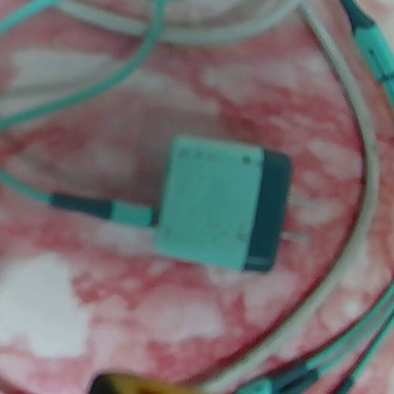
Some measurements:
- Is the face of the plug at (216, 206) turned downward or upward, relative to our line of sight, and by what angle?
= 2 degrees down
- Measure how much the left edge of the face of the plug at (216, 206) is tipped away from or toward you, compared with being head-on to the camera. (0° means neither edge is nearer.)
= 6 degrees toward
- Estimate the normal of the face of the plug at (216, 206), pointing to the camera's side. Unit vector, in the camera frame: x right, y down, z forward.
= x=0.06, y=0.02, z=-1.00
